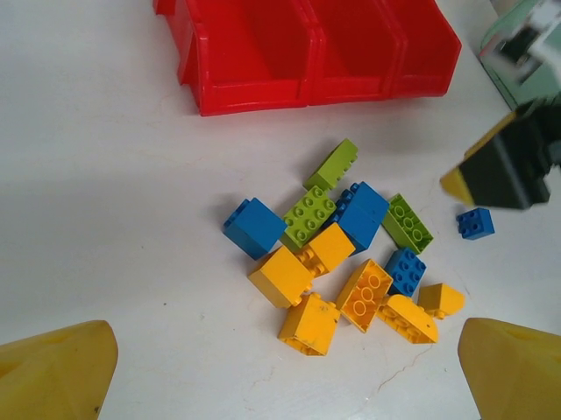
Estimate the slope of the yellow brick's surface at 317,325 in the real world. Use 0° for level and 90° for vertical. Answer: 1°
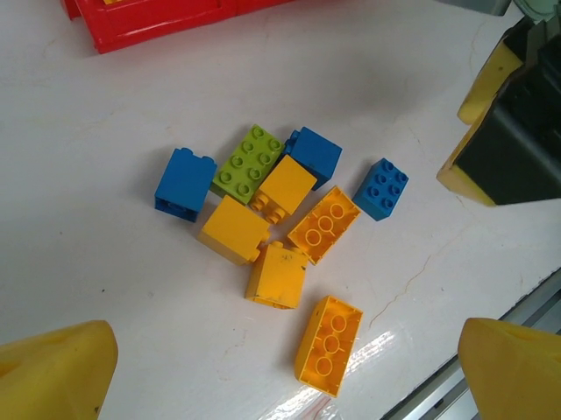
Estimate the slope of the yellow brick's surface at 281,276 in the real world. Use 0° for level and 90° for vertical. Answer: 1°
